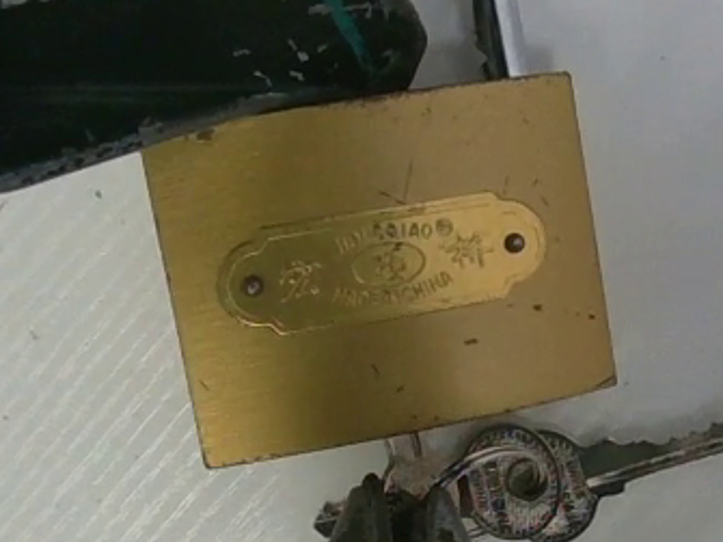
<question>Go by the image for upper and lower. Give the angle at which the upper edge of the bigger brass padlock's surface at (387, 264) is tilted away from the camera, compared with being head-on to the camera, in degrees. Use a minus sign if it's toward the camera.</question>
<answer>1</answer>
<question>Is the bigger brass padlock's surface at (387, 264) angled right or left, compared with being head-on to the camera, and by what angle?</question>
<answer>Right by 4 degrees</answer>
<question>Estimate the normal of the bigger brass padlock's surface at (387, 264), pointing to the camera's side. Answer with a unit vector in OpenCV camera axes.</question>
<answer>x=0.04, y=-0.01, z=-1.00</answer>
